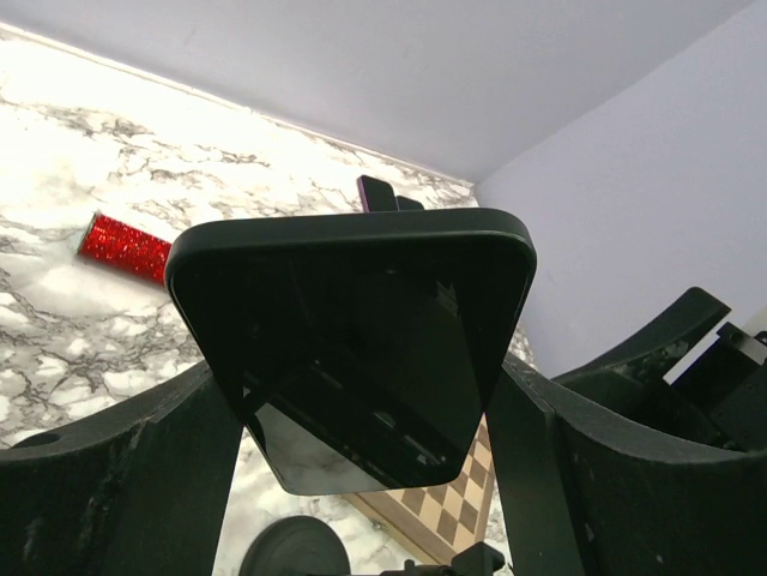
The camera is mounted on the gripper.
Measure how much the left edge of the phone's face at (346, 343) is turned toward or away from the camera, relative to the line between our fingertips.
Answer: Toward by 4°.
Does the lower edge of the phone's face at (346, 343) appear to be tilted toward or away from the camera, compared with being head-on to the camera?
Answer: Away.
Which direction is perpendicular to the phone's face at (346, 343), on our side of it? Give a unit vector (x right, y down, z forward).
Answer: x=0.06, y=0.73, z=-0.68
